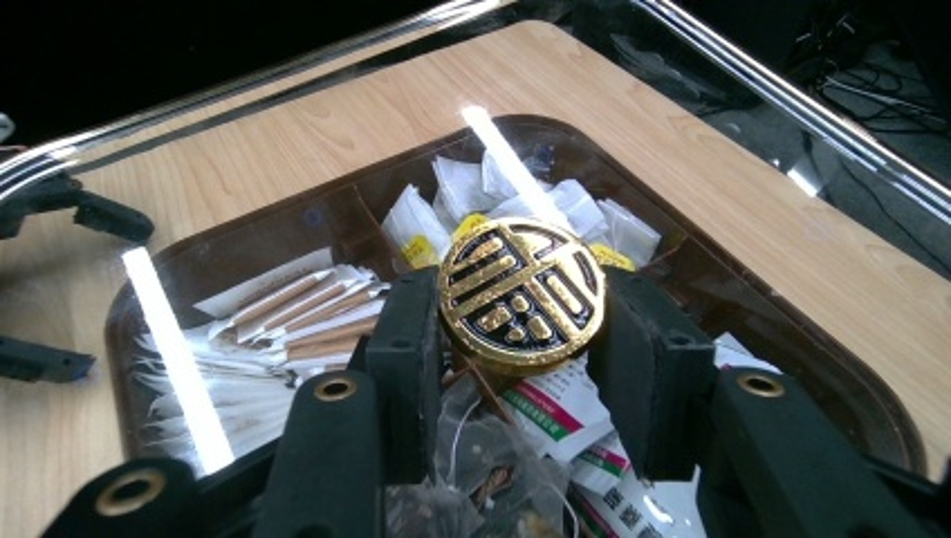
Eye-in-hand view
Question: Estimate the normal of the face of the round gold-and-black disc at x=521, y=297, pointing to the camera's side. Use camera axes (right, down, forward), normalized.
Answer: (-0.07, -0.50, -0.86)

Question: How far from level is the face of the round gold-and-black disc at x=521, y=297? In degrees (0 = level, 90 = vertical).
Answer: 8°

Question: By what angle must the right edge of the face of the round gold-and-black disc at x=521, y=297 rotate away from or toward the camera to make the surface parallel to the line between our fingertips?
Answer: turn it away from the camera by 5°

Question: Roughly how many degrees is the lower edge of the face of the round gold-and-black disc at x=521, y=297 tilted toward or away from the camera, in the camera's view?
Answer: toward the camera by 27°

